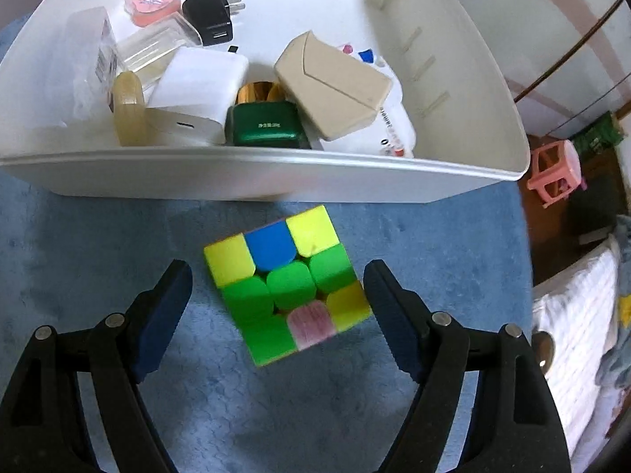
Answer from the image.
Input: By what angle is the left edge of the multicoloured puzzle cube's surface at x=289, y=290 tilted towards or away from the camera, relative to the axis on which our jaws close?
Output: Towards by 5°.
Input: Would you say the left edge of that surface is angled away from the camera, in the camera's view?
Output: No.
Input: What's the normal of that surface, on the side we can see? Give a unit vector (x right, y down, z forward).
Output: x=0.23, y=-0.14, z=-0.96
